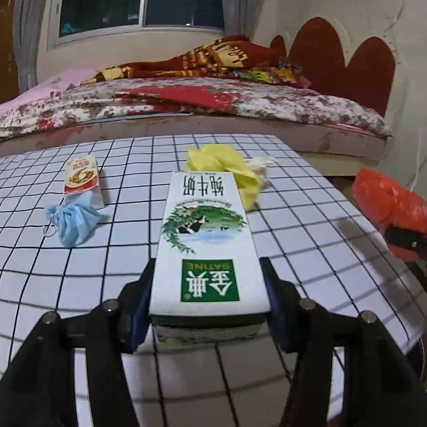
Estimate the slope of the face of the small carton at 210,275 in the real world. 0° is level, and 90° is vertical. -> 3 degrees
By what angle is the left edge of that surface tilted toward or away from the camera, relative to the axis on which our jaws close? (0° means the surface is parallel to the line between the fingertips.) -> 3 degrees toward the camera
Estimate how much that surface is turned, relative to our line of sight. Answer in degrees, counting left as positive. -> -5
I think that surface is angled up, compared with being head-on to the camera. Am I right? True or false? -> true
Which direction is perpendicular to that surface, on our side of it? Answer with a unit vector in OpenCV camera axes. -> (0.08, -0.80, -0.59)
